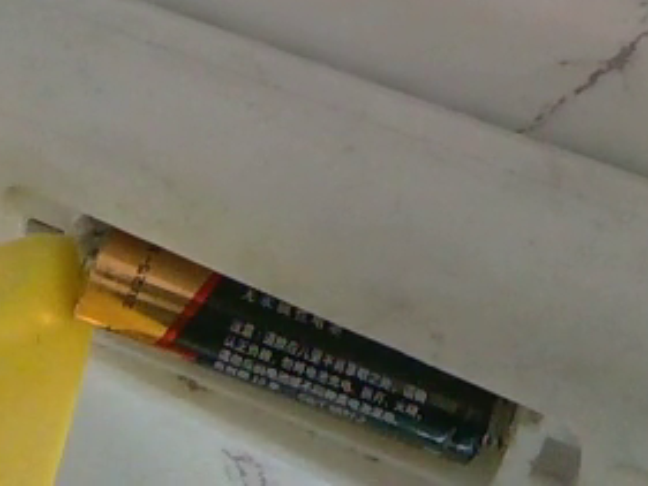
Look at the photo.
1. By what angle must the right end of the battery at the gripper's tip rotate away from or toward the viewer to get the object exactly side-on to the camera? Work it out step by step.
Ends: right (504, 440); left (69, 258)
Axis, left to right (right, down, forward): x=0.93, y=0.38, z=-0.04
Result: turn it 2 degrees away from the viewer
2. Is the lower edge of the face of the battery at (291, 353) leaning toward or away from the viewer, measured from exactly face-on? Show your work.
Normal (right, down, forward): x=-0.15, y=0.27, z=-0.95
Result: away
